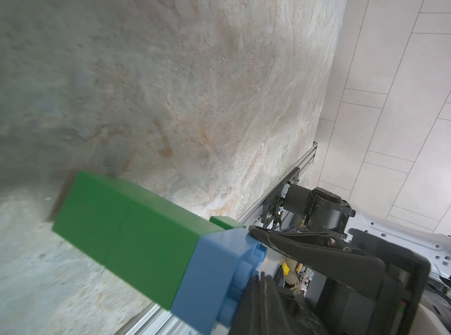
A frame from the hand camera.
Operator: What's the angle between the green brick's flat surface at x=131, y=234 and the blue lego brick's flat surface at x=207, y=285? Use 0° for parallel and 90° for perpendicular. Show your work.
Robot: Normal (right, down, forward): x=-0.29, y=-0.28, z=-0.92
Other normal: x=-0.23, y=-0.21, z=-0.95
Result: 6 deg
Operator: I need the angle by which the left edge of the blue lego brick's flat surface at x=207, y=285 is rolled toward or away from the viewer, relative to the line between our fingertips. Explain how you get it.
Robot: Normal (right, down, forward): x=-0.23, y=-0.21, z=-0.95
Line between the fingertips: x=0.98, y=-0.01, z=-0.18
Result: Away by 3 deg
